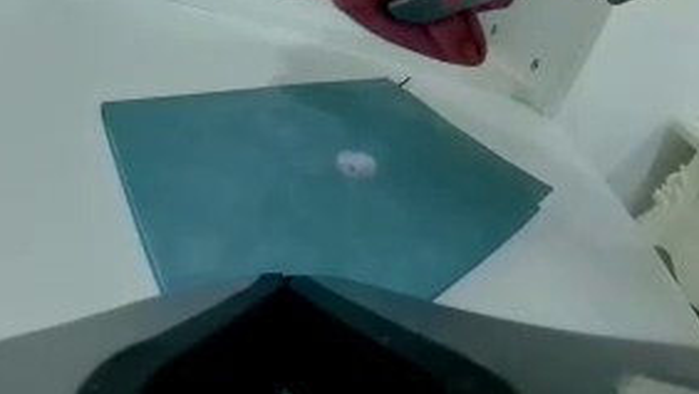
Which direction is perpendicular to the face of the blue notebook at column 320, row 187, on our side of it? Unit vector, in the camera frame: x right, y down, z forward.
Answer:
x=0.33, y=-0.70, z=-0.64
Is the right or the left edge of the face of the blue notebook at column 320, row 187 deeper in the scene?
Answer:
Right
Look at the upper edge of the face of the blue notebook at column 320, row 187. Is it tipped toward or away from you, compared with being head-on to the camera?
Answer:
Away
